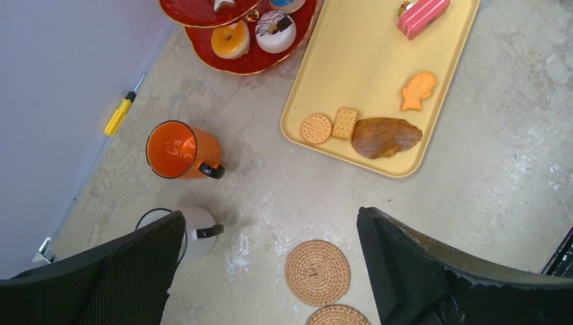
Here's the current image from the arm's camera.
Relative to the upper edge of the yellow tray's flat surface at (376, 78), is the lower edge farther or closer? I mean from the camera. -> Closer.
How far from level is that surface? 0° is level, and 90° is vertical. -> 0°.
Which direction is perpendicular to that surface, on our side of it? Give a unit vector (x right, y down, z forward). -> (-0.26, -0.09, -0.96)
